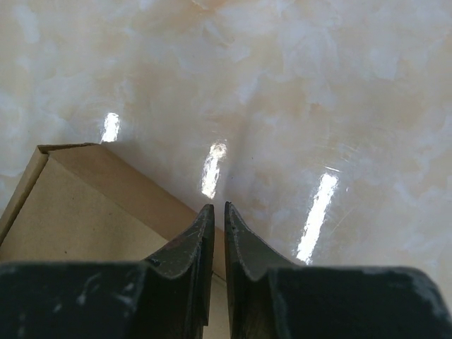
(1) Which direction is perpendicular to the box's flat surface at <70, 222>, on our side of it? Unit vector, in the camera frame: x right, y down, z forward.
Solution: x=-0.09, y=0.13, z=-0.99
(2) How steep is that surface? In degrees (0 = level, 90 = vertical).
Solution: 1 degree
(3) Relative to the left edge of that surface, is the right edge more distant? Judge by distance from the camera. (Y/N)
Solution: N
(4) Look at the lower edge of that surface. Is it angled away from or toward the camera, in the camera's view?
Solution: away from the camera
